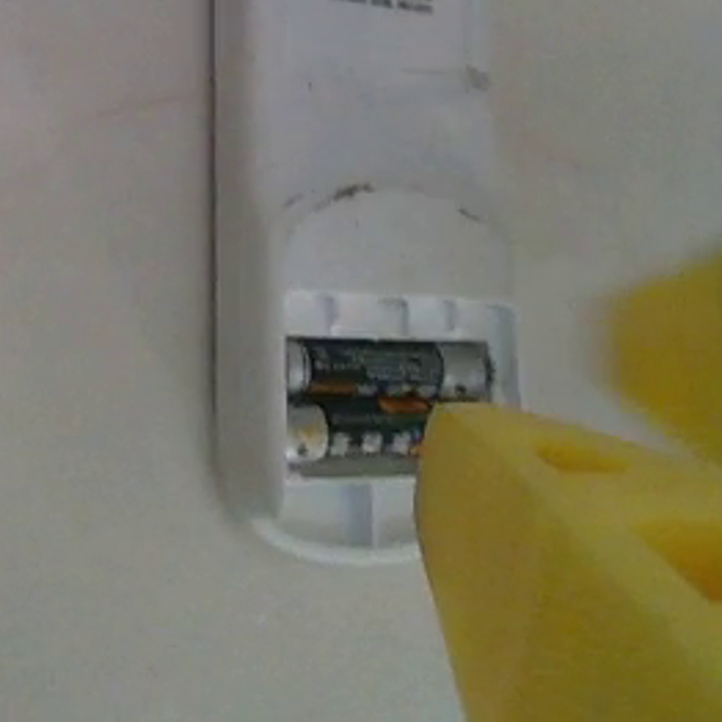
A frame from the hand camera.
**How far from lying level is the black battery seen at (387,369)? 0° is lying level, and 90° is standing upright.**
0 deg

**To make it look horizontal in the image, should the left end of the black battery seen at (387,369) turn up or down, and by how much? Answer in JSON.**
{"turn": "down", "degrees": 2}

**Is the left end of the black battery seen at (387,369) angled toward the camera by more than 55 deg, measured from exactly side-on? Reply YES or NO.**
NO

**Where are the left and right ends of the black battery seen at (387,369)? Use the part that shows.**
(287,365) and (492,372)

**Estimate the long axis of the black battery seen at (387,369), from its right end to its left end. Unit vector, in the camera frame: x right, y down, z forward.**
(-0.77, 0.00, -0.64)

